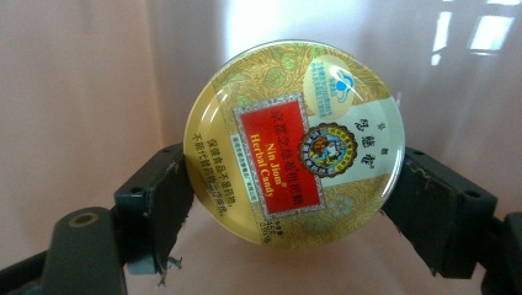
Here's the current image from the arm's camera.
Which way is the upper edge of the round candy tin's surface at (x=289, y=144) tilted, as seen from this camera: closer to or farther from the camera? Closer.
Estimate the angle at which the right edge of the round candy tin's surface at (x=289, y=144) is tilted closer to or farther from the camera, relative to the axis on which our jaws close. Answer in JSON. {"direction": "closer", "degrees": 3}
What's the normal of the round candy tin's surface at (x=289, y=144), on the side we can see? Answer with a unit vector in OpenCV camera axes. [-0.05, 0.30, -0.95]
